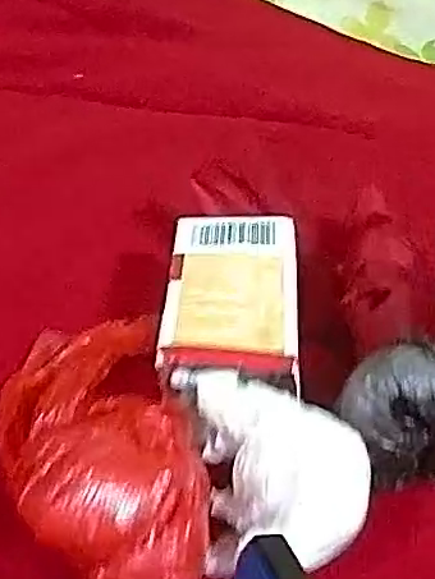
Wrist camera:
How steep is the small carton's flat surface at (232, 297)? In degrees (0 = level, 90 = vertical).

14°

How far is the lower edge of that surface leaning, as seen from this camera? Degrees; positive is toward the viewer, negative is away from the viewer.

47

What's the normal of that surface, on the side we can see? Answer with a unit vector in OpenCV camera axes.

[0.00, -0.74, -0.67]

